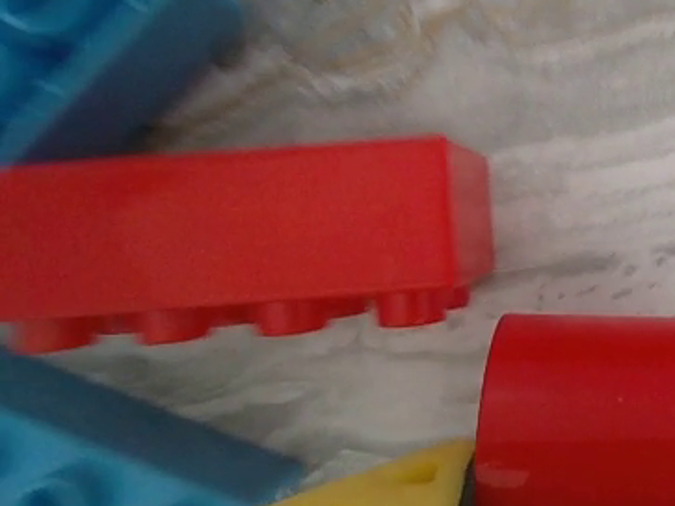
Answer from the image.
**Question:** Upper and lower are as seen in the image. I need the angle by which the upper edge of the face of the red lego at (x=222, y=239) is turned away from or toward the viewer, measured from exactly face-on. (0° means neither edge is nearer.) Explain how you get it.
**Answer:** Normal (right, down, forward): (-0.34, 0.09, -0.94)
Result: 5° toward

